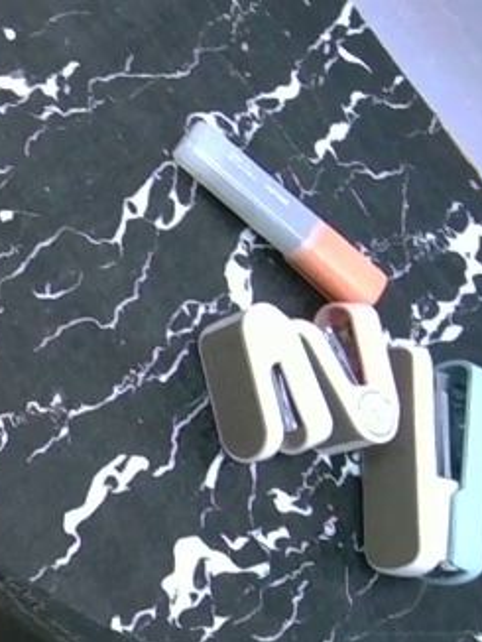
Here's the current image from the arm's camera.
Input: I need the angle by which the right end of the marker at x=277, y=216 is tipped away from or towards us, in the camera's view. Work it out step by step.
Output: Ends: right x=376, y=301; left x=182, y=135
Axis, left to right (right, down, forward): [0.69, 0.67, 0.28]
Result: Away from us by 13 deg.
